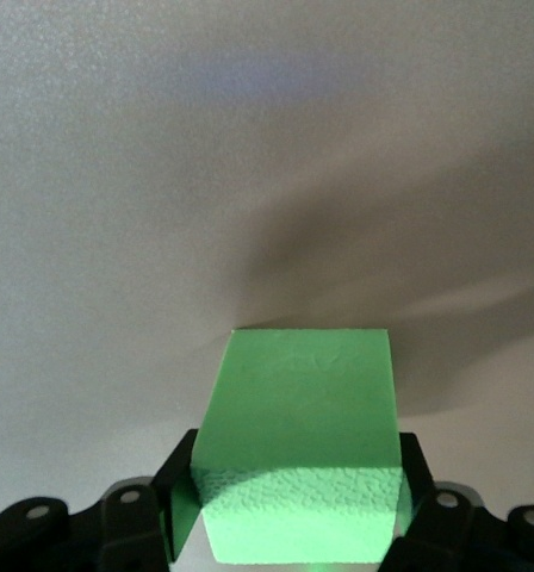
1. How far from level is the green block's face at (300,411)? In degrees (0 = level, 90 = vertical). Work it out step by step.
Normal (right, down, forward): (-0.09, -0.81, -0.58)
Up: (-0.10, 0.64, -0.76)
Result: 87 degrees
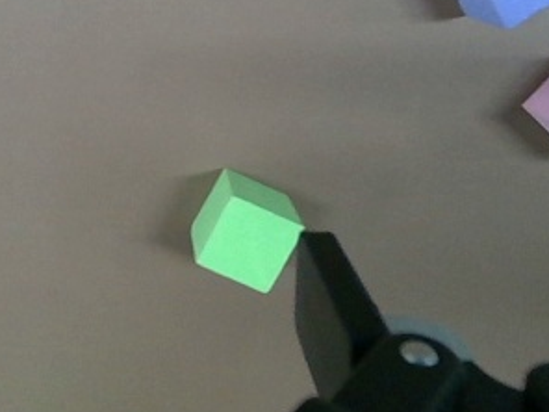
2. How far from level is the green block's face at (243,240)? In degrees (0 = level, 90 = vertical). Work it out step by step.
Normal (right, down, forward): (0.21, 0.40, -0.89)
Up: (0.20, 0.42, -0.88)
Result: 1 degree
